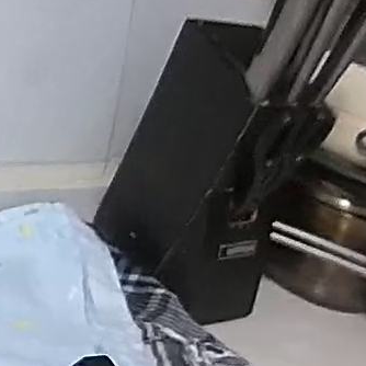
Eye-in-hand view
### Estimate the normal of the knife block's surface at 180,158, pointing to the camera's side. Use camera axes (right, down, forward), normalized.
[-0.78, 0.06, -0.62]

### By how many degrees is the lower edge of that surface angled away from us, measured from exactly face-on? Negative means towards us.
5

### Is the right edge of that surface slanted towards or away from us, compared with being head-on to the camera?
Towards us.

